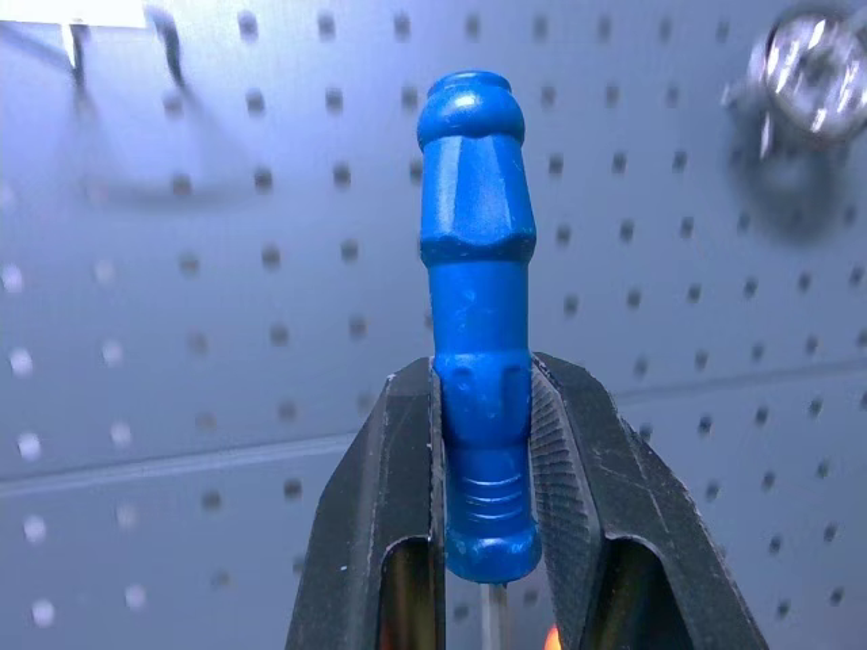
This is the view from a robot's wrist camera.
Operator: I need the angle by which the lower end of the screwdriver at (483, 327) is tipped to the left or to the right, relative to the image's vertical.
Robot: 3° to the right
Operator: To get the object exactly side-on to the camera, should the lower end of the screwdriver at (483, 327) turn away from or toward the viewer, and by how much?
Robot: turn it 2° toward the viewer
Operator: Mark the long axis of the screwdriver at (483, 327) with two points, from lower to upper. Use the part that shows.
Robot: (496, 584) and (469, 71)
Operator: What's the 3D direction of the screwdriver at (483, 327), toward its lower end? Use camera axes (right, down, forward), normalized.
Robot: x=0.05, y=1.00, z=0.02
